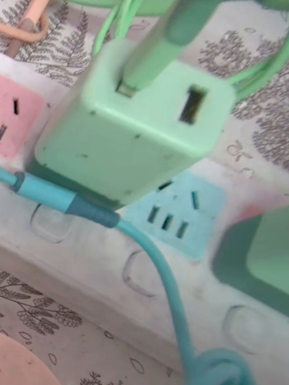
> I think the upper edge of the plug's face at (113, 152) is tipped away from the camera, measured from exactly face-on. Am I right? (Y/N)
N
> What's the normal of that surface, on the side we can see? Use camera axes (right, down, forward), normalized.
x=-0.21, y=0.77, z=-0.60
